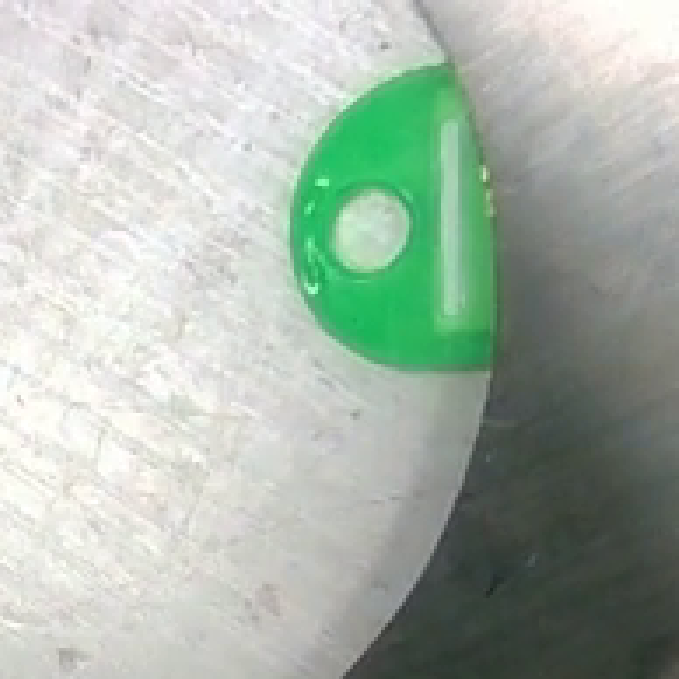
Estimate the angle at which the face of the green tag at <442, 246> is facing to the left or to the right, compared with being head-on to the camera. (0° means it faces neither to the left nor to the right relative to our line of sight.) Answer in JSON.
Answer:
{"direction": "left", "degrees": 6}
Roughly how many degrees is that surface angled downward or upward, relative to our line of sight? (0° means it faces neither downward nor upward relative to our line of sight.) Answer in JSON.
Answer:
{"direction": "none", "degrees": 0}
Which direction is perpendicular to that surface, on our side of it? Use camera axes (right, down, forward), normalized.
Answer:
[-0.16, 0.06, -0.99]
